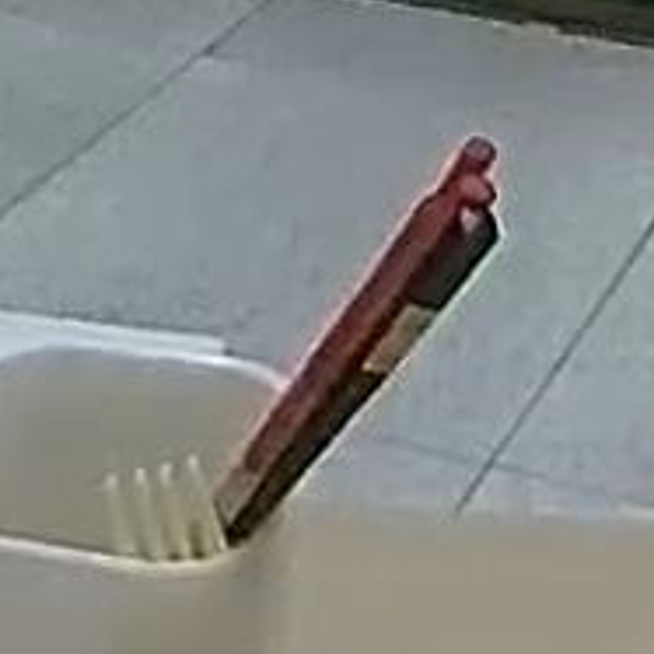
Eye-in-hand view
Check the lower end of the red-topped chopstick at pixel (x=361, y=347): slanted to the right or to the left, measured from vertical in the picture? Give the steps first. Ends: lower (x=213, y=536); upper (x=504, y=156)
Result: left
